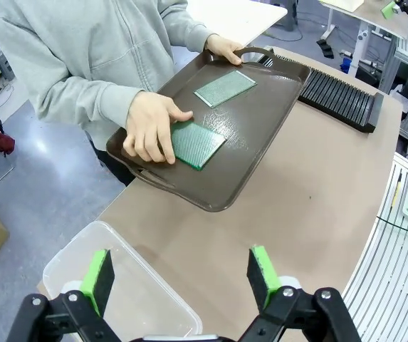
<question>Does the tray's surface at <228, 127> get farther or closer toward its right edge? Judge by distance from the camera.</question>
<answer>closer</answer>
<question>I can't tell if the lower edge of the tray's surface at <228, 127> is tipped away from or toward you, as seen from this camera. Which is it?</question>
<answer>toward</answer>
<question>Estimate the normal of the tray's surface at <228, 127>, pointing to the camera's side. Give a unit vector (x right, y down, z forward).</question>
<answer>[-0.19, -0.56, -0.81]</answer>
